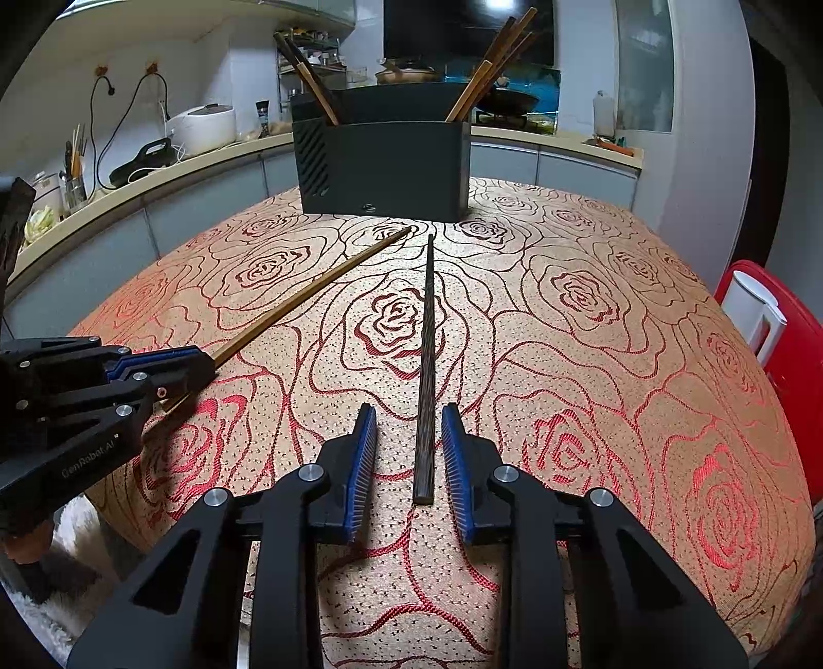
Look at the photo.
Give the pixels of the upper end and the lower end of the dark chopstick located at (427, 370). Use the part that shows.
(430, 234) and (422, 504)
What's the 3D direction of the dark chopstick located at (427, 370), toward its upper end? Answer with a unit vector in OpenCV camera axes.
x=0.06, y=-0.62, z=0.79
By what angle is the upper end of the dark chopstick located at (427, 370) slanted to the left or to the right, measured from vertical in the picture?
2 deg right.
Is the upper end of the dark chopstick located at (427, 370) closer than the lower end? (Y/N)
N
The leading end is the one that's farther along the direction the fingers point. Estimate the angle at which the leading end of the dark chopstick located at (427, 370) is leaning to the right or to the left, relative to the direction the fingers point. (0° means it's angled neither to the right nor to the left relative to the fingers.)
4 deg right.
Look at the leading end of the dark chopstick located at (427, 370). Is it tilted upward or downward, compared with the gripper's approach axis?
Up.
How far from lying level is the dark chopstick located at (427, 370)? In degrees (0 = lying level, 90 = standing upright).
0 deg.
